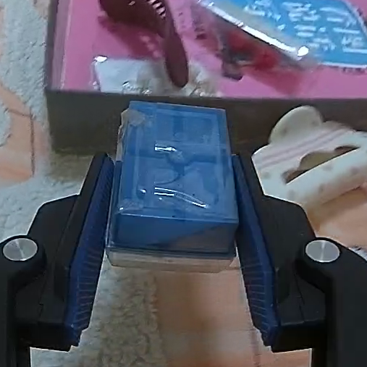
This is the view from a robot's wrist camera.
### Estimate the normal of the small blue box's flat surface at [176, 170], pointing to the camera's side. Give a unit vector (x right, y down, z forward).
(0.11, -0.62, -0.77)

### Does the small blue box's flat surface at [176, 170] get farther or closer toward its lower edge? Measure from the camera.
Closer.

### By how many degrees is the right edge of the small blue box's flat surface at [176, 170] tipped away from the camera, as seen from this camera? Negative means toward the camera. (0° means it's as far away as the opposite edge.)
7

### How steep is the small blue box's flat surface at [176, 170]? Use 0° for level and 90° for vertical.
5 degrees.

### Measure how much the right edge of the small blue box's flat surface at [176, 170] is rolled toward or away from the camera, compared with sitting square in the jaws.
4 degrees away.

